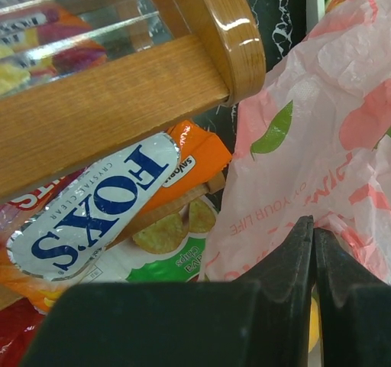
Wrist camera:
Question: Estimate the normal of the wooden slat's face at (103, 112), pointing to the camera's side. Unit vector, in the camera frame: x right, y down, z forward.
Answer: (0.10, -0.04, -0.99)

